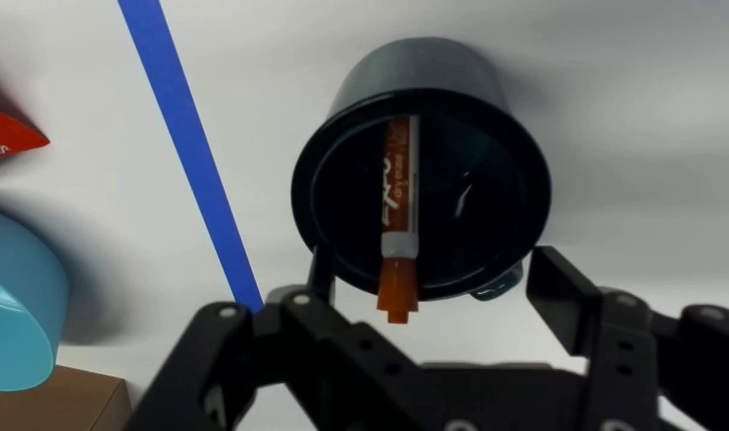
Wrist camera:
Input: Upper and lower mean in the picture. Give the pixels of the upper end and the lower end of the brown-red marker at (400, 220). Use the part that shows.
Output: (402, 116) and (397, 323)
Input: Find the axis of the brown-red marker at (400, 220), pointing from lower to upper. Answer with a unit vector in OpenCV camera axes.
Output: x=0.03, y=-1.00, z=0.09
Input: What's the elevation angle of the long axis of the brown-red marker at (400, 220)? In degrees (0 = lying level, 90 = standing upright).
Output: 40 deg
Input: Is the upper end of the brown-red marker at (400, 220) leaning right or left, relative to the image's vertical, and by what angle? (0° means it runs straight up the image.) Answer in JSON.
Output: {"direction": "right", "degrees": 1}
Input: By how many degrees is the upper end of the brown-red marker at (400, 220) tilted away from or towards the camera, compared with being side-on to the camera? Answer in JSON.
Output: {"direction": "away", "degrees": 5}
